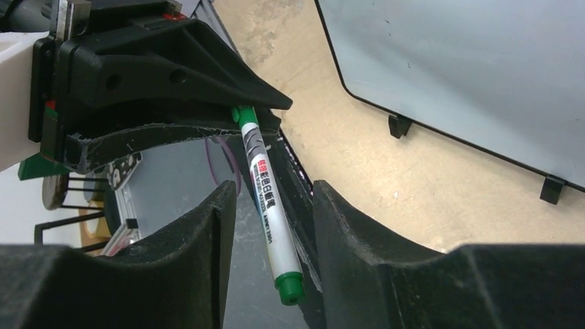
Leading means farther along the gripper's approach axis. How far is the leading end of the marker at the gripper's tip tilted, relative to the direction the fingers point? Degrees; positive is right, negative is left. -12
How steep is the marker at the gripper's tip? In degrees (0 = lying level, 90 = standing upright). 20°.
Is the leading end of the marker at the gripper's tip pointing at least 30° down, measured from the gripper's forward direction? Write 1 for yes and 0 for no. 0
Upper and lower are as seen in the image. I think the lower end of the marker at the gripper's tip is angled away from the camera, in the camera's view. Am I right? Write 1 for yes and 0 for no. 0
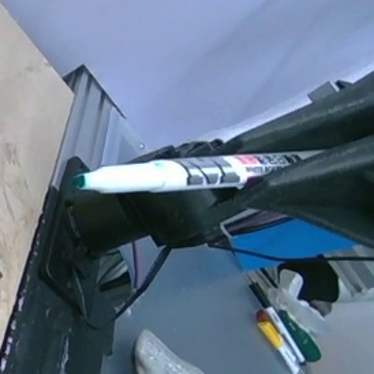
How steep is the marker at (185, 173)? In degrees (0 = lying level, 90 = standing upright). 22°.
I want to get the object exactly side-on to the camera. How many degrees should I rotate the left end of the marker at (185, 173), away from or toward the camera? Turn it 51° away from the camera.
